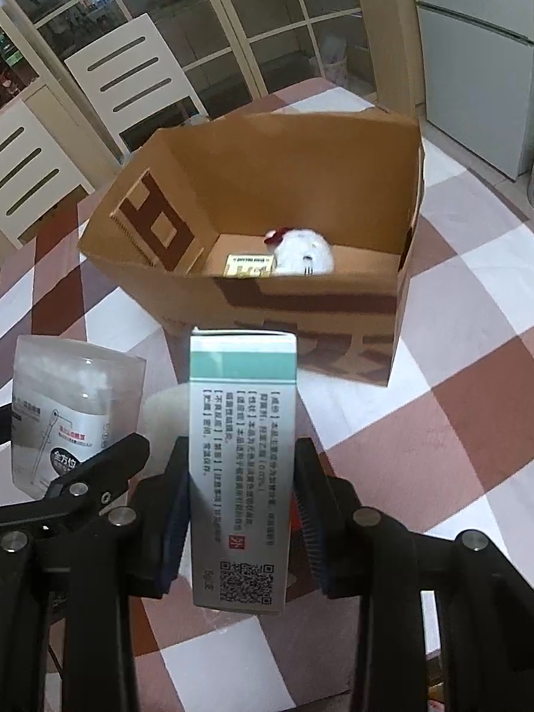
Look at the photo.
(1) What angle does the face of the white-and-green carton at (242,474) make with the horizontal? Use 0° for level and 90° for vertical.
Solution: 25 degrees
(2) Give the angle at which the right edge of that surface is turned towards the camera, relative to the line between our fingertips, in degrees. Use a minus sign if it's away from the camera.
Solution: 6
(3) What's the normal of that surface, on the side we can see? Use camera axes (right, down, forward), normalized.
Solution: x=-0.04, y=-0.03, z=-1.00
